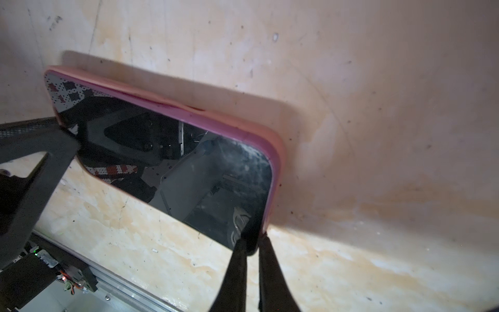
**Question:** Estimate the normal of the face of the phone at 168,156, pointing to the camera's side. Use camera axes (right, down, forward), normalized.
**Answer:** x=-0.36, y=0.43, z=-0.83

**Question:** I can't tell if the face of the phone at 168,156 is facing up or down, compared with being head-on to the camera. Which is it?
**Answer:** down

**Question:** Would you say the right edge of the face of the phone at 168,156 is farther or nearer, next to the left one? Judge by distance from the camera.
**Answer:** nearer

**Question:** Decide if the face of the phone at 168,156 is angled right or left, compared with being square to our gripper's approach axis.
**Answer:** left

